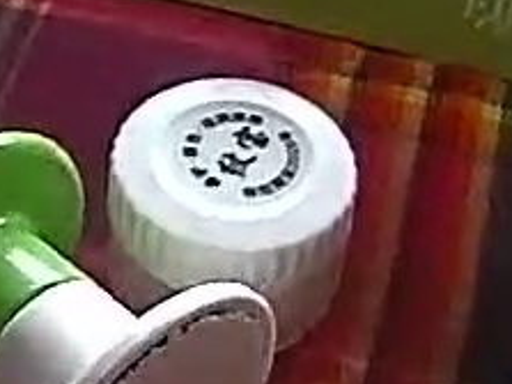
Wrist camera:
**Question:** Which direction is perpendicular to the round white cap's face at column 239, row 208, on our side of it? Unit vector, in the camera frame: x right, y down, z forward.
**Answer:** x=0.10, y=-0.68, z=-0.73

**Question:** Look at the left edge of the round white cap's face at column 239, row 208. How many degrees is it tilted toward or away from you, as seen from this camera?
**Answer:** Toward by 8 degrees

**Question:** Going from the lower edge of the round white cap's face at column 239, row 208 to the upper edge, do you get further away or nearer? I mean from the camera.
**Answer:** Further away

